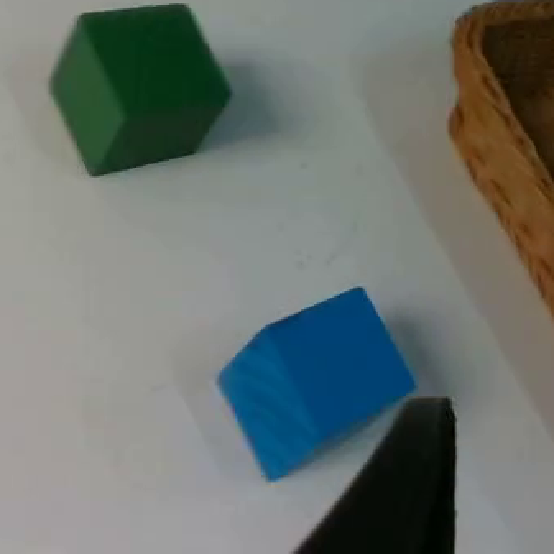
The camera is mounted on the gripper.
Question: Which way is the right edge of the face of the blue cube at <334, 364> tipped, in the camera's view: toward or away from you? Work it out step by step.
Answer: Normal (right, down, forward): (0.35, -0.47, -0.81)
Result: away from me

